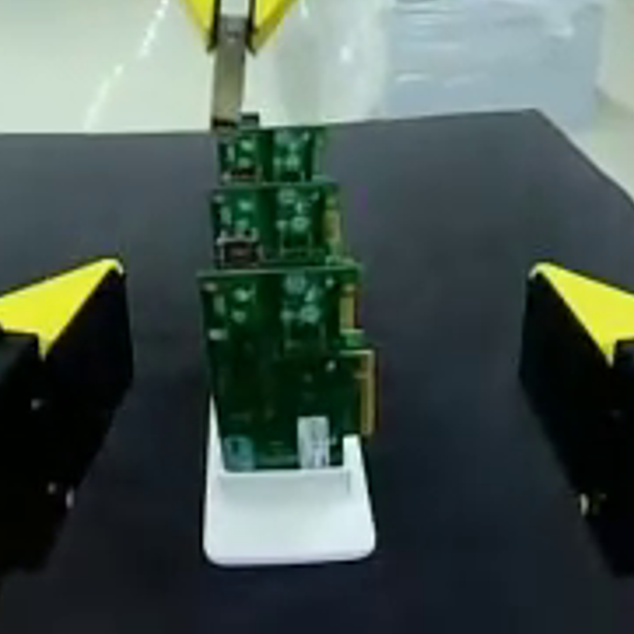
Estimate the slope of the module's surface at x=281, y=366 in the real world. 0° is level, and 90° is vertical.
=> 90°
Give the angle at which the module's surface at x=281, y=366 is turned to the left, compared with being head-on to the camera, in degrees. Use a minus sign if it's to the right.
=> -4
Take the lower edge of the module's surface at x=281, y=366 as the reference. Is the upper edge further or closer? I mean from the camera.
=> closer
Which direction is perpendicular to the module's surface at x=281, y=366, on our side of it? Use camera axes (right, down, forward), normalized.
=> (0.10, 0.58, -0.81)
